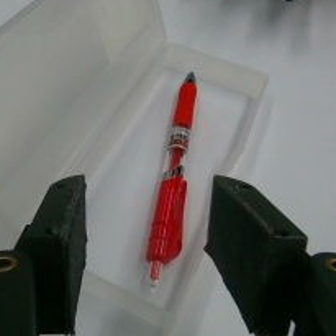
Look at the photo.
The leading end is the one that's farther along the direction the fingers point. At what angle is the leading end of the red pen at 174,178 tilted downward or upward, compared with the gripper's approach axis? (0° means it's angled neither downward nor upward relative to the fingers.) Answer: 39 degrees up
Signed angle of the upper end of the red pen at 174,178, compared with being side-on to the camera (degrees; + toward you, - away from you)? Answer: -38
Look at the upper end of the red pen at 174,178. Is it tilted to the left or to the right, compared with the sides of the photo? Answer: Right
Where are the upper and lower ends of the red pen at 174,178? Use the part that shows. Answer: 189,72 and 158,283
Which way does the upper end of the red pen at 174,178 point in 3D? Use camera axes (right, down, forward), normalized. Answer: [0.13, -0.79, 0.59]
